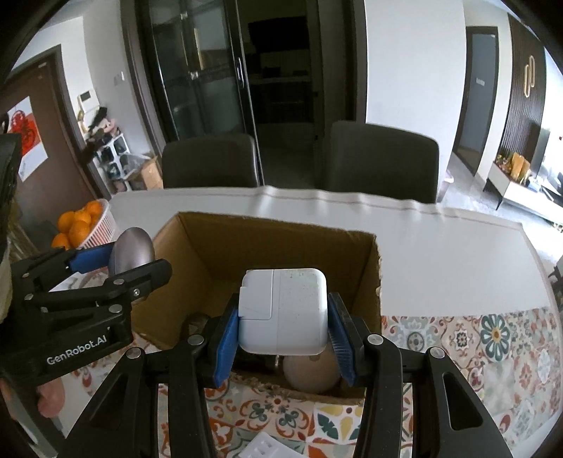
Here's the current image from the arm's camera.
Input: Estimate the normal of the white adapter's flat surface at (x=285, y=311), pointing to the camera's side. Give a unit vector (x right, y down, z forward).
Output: (-0.09, -0.49, -0.87)
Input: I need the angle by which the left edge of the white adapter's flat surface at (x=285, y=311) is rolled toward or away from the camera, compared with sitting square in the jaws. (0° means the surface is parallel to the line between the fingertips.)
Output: away by 5 degrees
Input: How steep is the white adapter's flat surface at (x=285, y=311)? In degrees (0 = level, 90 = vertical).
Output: 17 degrees
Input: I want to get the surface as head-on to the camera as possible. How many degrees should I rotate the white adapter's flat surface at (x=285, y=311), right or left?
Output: turn it right by 4 degrees
